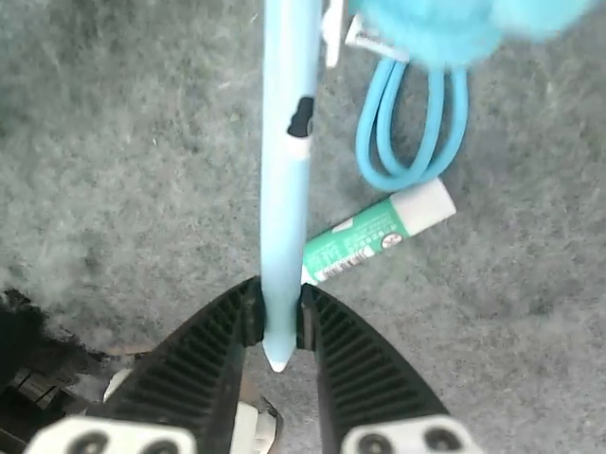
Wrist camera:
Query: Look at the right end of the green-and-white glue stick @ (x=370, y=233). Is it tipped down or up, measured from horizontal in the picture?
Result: up
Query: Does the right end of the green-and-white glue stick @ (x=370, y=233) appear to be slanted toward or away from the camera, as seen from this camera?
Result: toward
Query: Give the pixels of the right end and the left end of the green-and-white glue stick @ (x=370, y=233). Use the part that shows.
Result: (x=448, y=193) and (x=297, y=272)
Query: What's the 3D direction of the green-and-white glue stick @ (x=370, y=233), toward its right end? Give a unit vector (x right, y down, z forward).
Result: (0.84, -0.47, -0.26)
